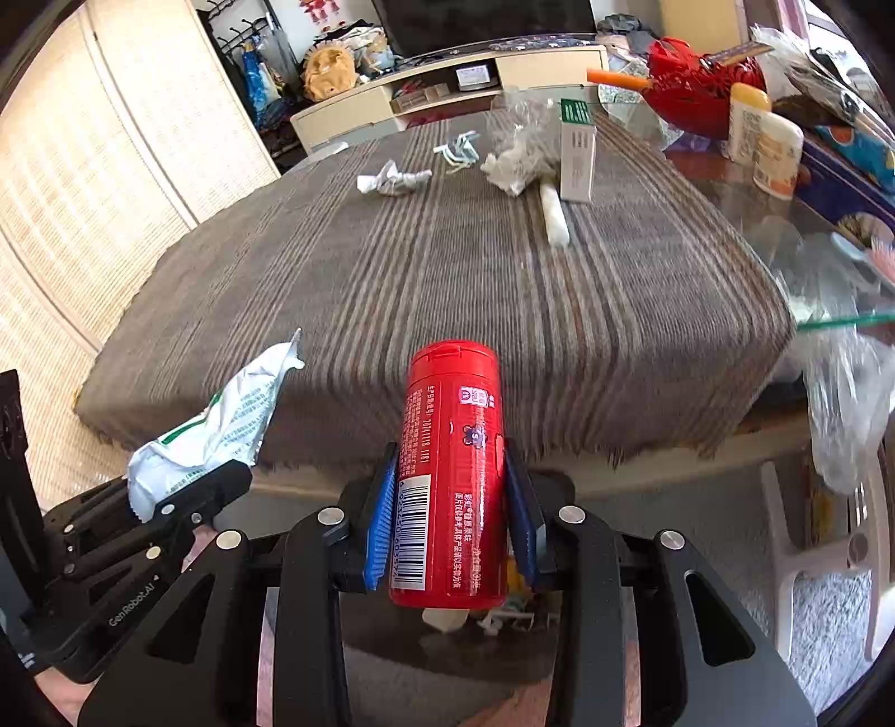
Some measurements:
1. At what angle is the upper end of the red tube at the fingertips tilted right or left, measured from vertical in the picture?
1 deg right
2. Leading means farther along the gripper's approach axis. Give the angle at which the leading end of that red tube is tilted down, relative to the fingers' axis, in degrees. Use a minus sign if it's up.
-42
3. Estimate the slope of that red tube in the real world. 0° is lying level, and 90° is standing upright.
2 deg
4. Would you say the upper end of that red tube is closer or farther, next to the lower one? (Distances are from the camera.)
farther
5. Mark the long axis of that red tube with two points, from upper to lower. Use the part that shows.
(x=453, y=340) and (x=447, y=609)
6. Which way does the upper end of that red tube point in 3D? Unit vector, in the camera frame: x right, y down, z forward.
[0.02, -0.82, 0.56]
